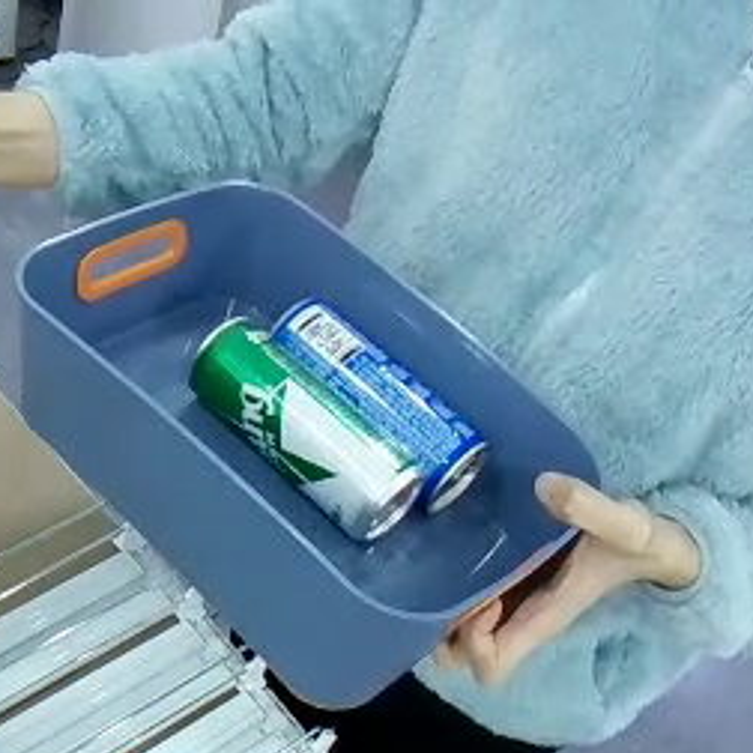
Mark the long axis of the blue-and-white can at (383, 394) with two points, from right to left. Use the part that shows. (477, 478) and (287, 313)
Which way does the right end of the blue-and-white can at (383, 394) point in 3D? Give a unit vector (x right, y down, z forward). (0.73, 0.63, -0.26)
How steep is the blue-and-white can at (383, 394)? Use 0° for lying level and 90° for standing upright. 3 degrees.
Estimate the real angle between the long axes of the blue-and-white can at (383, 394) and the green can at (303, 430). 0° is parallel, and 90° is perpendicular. 1 degree.
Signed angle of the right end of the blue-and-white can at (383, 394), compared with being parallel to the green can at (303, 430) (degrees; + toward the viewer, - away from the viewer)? -1
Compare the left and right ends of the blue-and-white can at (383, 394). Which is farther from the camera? The left end.
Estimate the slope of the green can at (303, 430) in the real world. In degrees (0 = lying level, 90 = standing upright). 2 degrees.
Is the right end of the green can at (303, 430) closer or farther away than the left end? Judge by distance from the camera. Closer.
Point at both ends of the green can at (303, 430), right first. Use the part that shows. (402, 517) and (201, 345)
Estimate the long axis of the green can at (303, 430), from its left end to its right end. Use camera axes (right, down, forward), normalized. (0.74, 0.61, -0.27)
